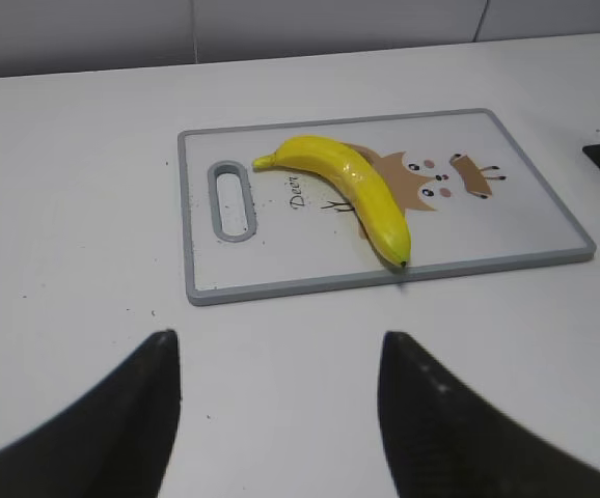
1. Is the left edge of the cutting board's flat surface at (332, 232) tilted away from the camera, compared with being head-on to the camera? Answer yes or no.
no
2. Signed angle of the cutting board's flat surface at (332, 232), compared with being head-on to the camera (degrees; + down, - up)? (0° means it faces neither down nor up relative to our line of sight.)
-42
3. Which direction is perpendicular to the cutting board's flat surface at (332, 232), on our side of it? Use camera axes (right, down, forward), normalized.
(0.07, -0.65, -0.76)
